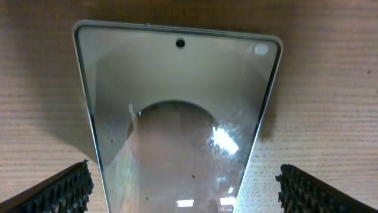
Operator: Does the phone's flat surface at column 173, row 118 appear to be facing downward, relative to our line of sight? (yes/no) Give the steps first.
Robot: Normal (right, down, forward): [0.03, 0.48, -0.88]
Result: yes
